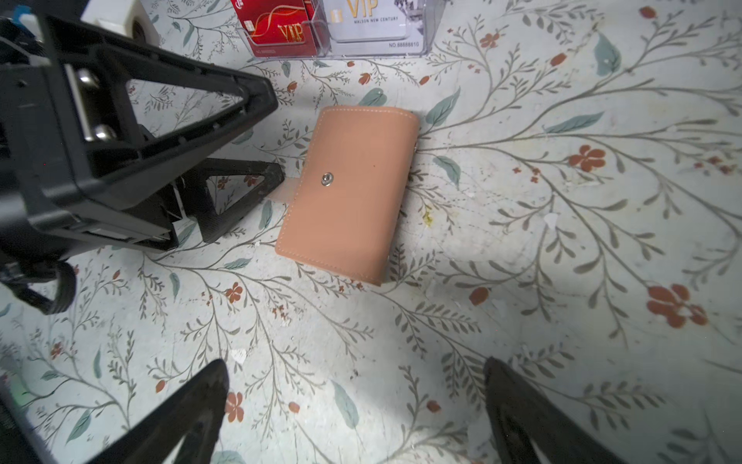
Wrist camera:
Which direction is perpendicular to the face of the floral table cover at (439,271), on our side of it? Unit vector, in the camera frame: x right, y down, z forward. x=-0.31, y=-0.28, z=-0.91
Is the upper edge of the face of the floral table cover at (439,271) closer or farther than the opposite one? farther
